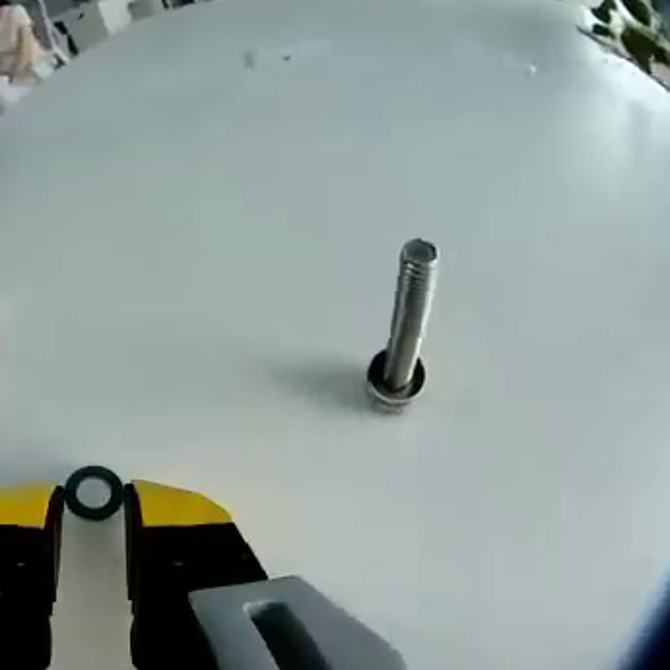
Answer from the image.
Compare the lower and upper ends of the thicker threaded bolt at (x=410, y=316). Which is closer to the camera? upper
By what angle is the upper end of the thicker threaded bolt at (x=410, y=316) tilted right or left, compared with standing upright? 0°
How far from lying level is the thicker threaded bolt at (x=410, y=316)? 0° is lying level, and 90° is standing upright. 89°
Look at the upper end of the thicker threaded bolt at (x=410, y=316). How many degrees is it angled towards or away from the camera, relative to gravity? 1° away
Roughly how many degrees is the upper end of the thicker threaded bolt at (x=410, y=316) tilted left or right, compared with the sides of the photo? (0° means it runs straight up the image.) 11° right
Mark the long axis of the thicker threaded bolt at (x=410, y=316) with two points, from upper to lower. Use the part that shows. (x=421, y=239) and (x=392, y=392)
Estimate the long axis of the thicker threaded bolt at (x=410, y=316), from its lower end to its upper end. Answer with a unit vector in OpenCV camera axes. x=0.00, y=-0.61, z=-0.79
